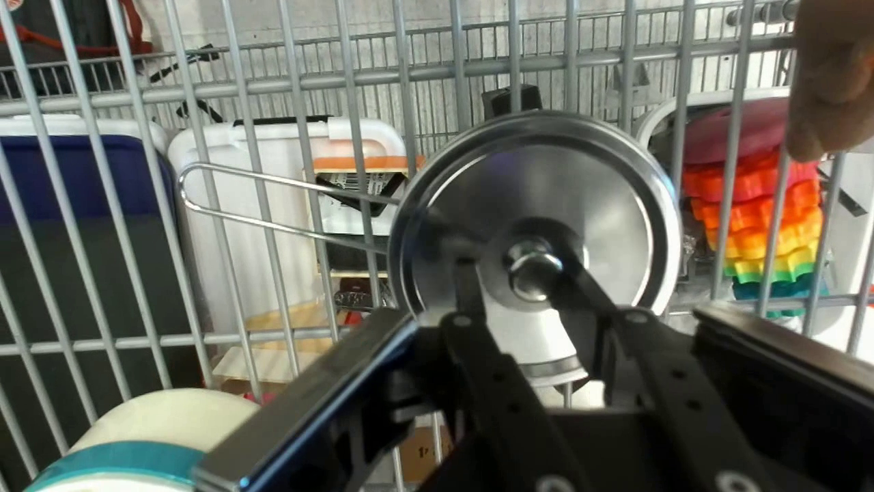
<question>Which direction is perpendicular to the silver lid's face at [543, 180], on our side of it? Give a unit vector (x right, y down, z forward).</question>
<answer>(-0.05, 0.33, -0.94)</answer>
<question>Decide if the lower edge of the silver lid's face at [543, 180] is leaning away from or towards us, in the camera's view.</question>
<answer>Away from us.</answer>
